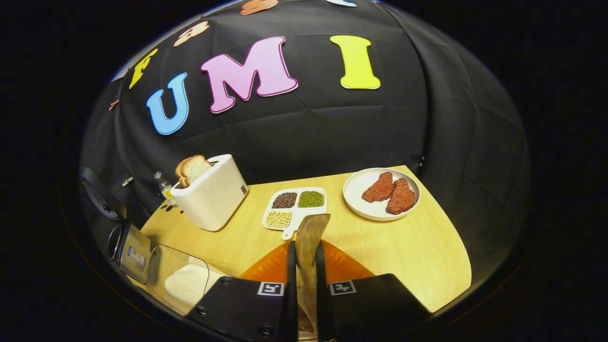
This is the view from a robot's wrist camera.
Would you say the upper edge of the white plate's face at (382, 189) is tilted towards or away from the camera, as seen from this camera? away from the camera
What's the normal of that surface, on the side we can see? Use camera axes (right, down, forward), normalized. (-0.32, -0.81, -0.49)
